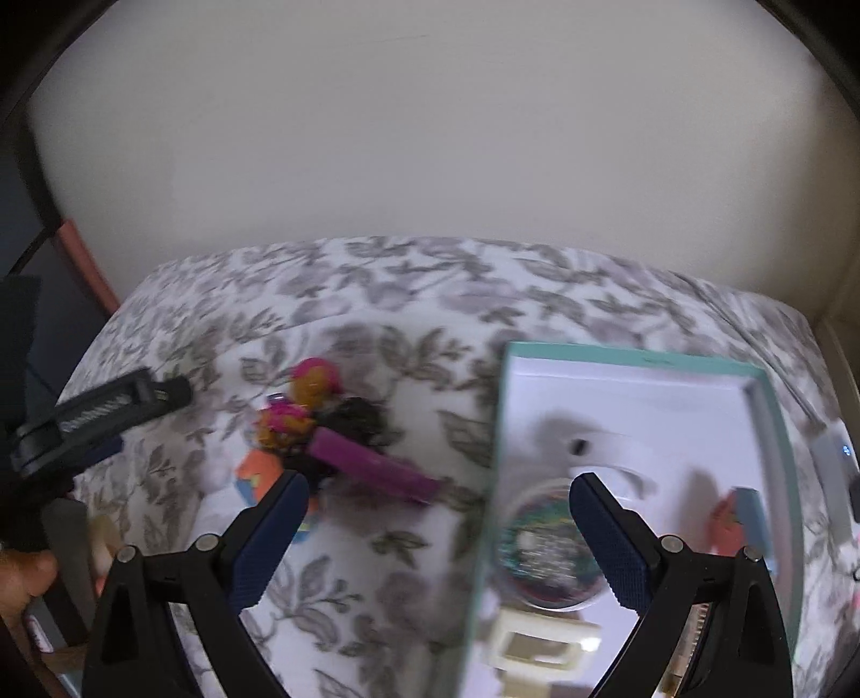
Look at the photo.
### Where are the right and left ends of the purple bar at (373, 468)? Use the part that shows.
(437, 495) and (311, 438)

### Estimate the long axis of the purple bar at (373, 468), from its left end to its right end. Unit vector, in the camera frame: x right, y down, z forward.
x=0.91, y=0.41, z=-0.03

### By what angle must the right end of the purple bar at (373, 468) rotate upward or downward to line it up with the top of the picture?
turn it upward by 25°

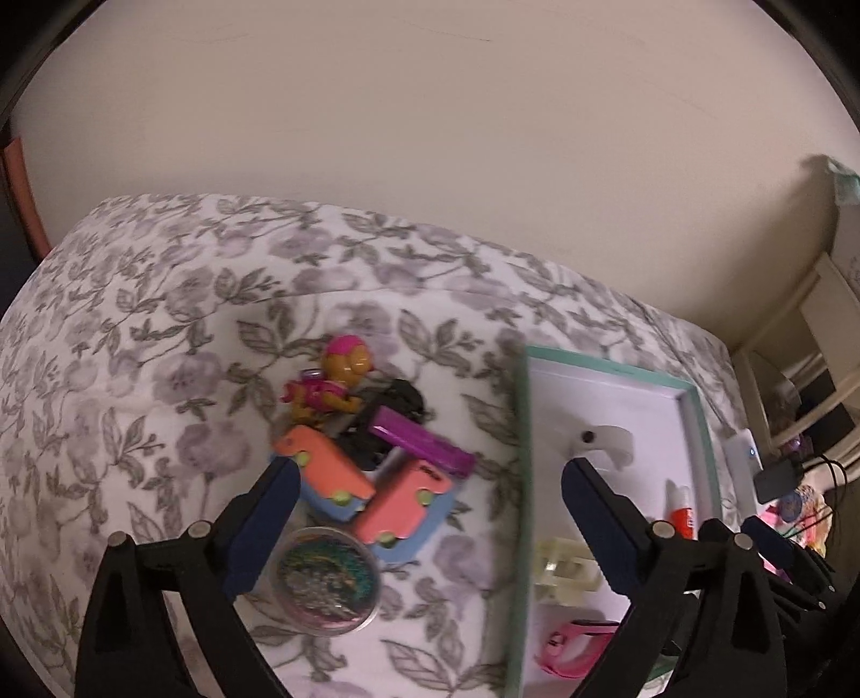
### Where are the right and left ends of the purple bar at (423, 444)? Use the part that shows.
(472, 470) and (374, 416)

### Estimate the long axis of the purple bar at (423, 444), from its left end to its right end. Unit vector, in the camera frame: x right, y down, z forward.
x=0.80, y=0.54, z=0.26

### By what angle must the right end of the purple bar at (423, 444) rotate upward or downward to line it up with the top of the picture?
turn it upward by 29°

